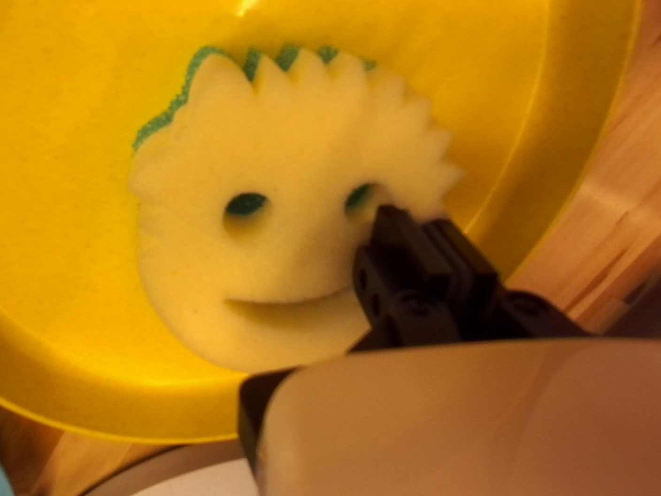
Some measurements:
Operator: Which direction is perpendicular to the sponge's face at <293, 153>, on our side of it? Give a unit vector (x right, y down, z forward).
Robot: x=0.36, y=0.45, z=-0.82
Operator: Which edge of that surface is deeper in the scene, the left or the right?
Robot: Right.
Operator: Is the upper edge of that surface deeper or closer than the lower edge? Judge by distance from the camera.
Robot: Closer.
